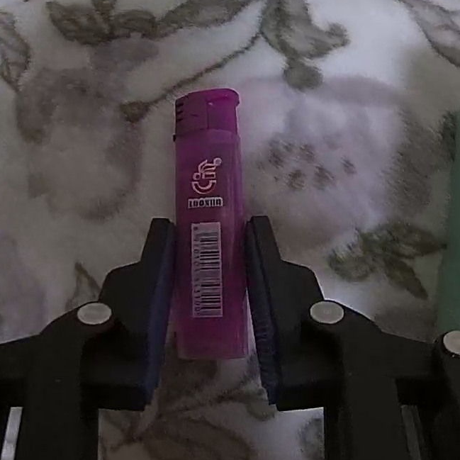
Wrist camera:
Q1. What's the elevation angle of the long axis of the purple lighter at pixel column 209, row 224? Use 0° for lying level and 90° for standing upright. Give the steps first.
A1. Ends: upper column 206, row 89; lower column 212, row 359
Axis, lower to upper (right, down, forward): [-0.03, -0.99, 0.15]
Up: [-0.13, -0.16, -0.98]
Result: 1 degree

